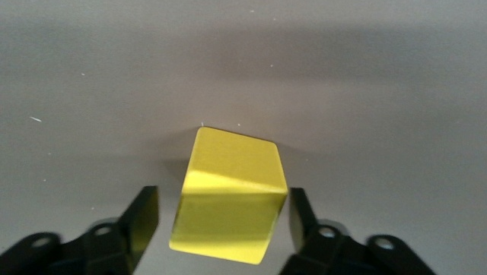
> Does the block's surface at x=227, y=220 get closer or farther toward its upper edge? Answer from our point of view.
Closer
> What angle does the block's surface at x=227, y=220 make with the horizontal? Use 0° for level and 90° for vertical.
2°
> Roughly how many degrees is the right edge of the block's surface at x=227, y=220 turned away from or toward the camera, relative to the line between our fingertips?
Away by 1°
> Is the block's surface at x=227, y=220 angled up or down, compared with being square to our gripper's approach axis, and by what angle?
Down by 10°
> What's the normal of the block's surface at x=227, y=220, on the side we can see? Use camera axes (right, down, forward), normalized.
[0.03, 0.42, -0.91]
